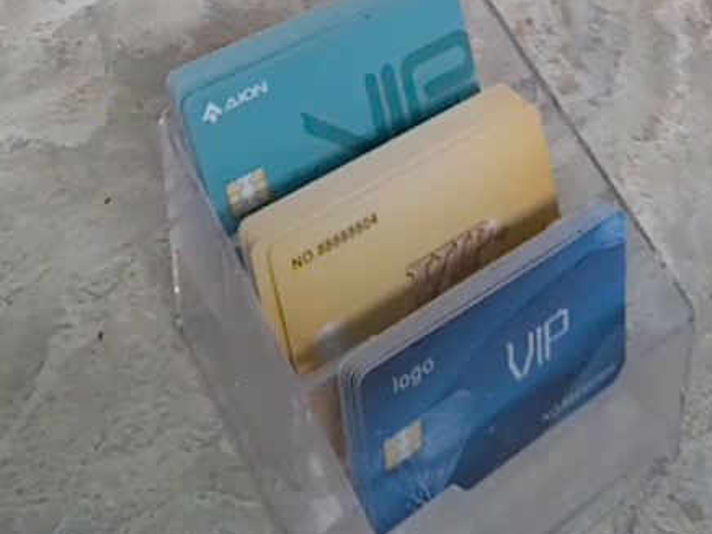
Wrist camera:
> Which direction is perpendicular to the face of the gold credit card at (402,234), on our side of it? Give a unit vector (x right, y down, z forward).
[0.55, 0.30, -0.78]
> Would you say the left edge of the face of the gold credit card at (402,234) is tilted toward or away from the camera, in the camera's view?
toward the camera
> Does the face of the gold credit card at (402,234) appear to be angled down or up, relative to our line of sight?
down
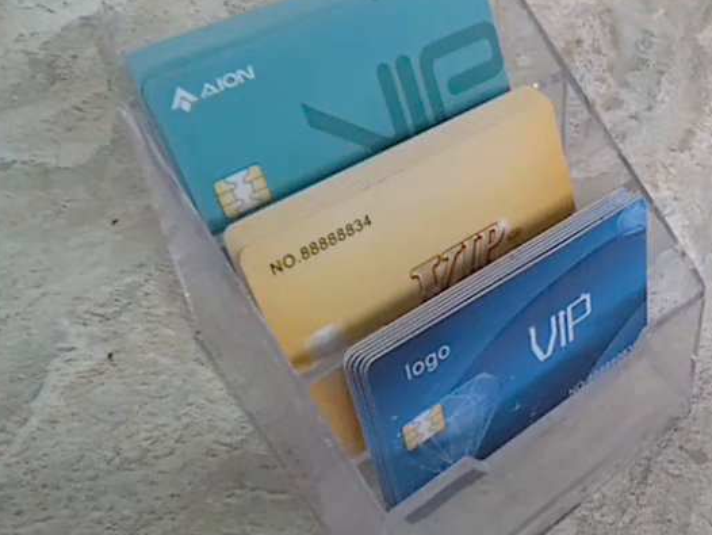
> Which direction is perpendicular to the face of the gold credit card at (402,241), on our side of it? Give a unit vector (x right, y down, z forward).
[0.44, 0.21, -0.87]
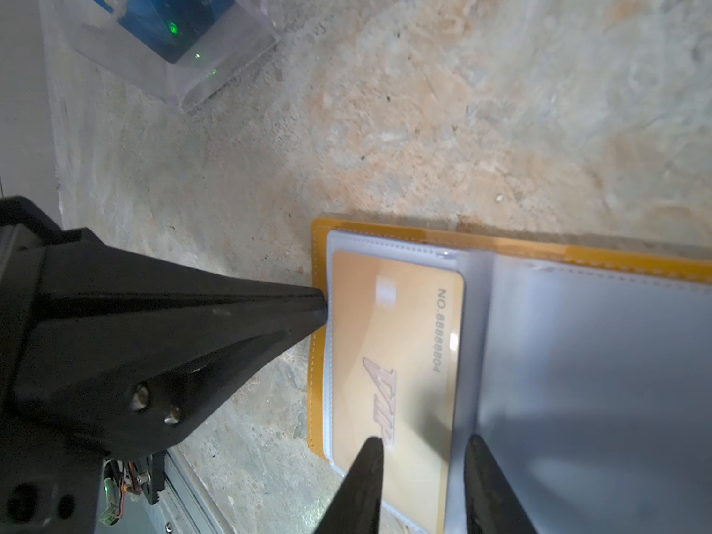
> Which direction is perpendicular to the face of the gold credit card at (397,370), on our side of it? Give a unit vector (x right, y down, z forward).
[-0.70, 0.10, -0.71]
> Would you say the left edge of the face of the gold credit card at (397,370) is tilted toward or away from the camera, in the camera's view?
away from the camera
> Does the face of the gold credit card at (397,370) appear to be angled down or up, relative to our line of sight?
down
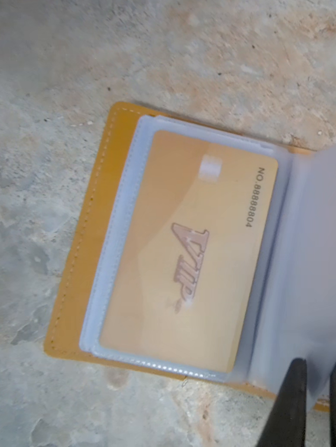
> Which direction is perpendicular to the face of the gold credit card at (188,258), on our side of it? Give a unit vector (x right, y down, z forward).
[-0.35, -0.06, -0.94]
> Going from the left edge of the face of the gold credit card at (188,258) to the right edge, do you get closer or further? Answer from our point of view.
closer
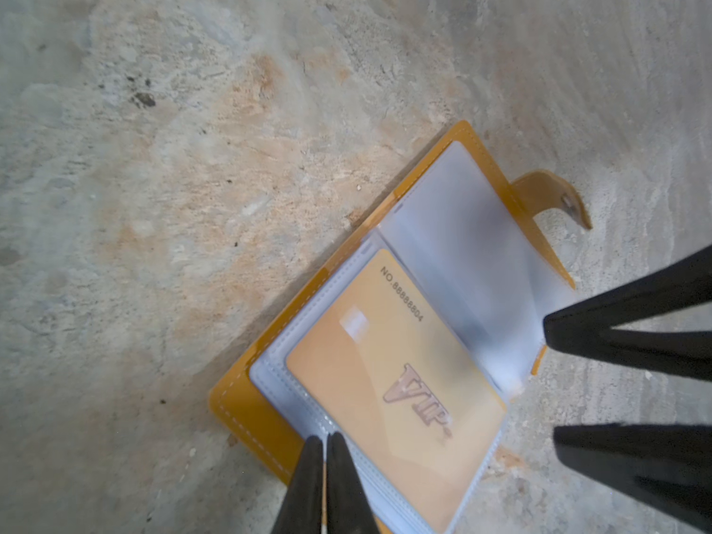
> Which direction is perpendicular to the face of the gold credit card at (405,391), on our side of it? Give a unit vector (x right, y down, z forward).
[0.47, -0.13, -0.87]
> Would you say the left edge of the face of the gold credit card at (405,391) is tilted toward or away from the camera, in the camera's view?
toward the camera
